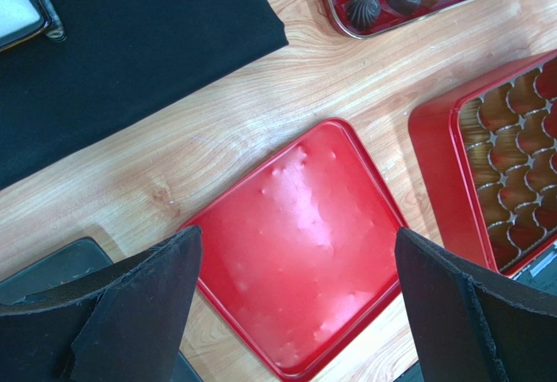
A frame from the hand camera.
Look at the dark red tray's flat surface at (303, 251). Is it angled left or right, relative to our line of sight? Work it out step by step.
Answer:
Normal (right, down, forward): (0.33, 0.09, -0.94)
Result: right
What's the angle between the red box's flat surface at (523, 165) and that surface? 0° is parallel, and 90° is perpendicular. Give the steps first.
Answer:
Normal (right, down, forward): (0.26, 0.06, -0.96)
Other normal: (0.33, 0.09, -0.94)
Result: 5°
